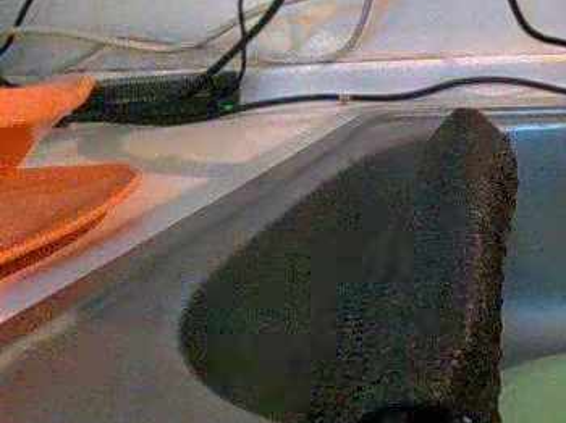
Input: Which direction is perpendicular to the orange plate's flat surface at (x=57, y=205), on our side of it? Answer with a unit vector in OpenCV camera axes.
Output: [0.44, -0.74, -0.51]
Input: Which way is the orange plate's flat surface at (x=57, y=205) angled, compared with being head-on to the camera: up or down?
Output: up
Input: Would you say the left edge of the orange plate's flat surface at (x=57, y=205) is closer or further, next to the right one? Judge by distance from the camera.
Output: closer
